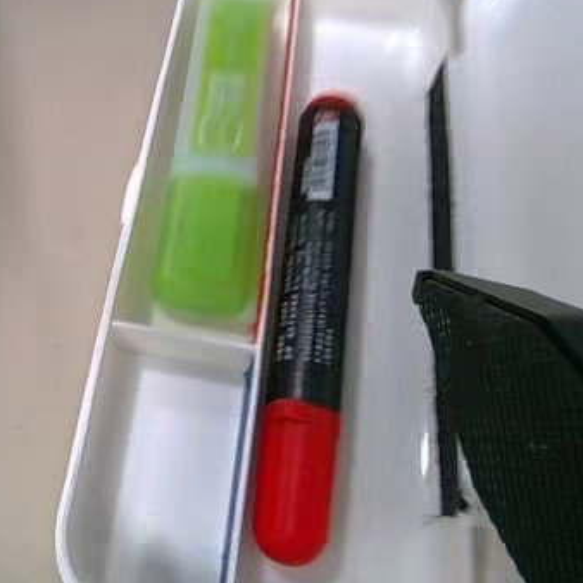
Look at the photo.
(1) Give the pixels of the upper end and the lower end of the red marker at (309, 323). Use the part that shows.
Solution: (331, 95) and (285, 564)
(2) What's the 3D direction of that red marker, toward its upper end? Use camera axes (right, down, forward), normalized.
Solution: x=0.11, y=-0.92, z=0.37
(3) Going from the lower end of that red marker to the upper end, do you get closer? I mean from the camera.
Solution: No
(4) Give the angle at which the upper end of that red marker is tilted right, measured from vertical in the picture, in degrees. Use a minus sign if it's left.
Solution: 6
